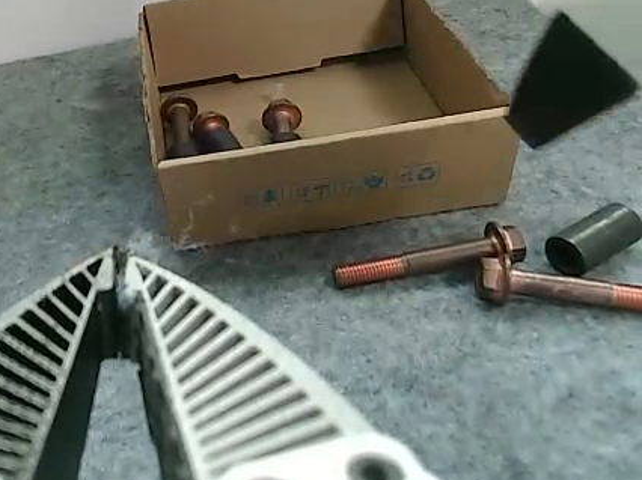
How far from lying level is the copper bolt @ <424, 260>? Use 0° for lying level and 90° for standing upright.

5 deg.

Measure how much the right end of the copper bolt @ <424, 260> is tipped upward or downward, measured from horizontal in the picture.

13 deg up.

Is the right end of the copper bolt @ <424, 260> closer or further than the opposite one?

Further.

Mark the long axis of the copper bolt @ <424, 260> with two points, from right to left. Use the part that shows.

<523, 238> and <334, 280>

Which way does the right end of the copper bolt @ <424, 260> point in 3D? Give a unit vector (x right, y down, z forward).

x=0.96, y=-0.24, z=0.13

